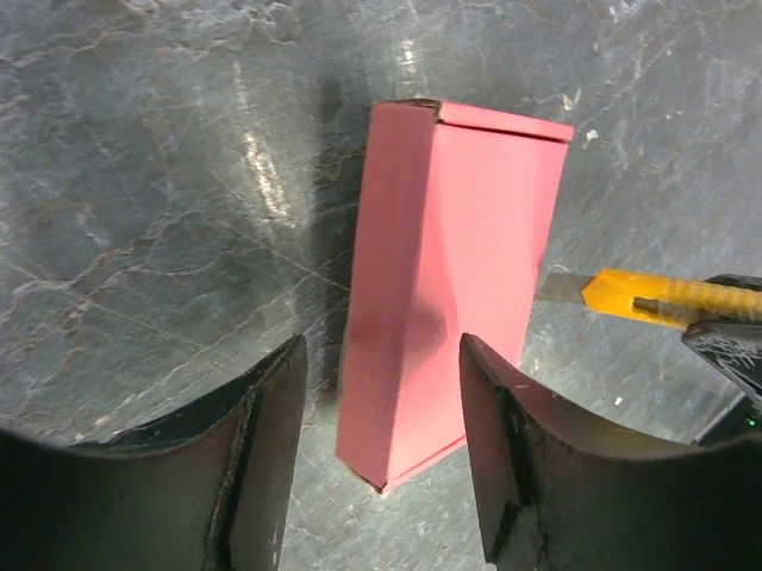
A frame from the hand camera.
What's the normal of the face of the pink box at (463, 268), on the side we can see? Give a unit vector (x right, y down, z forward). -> (0.65, 0.31, -0.69)
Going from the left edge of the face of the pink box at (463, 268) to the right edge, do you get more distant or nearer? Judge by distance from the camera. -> more distant
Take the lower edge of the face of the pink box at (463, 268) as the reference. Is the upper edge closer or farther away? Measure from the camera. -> closer
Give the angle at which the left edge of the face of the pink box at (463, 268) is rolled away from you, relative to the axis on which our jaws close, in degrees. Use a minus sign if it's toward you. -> -41
